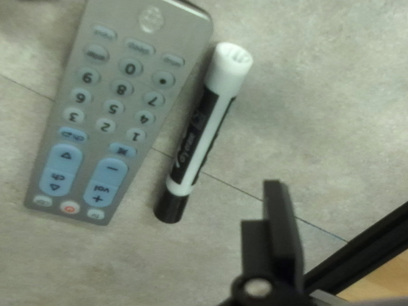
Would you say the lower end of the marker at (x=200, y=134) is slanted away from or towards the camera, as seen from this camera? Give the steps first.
Ends: lower (x=163, y=221); upper (x=239, y=45)
Axis, upper to lower (right, down, forward): [-0.32, 0.69, 0.65]
Result: away from the camera
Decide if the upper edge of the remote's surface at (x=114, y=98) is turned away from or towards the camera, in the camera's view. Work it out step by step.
Normal (right, down, forward): [-0.02, 0.71, -0.71]
Result: towards the camera
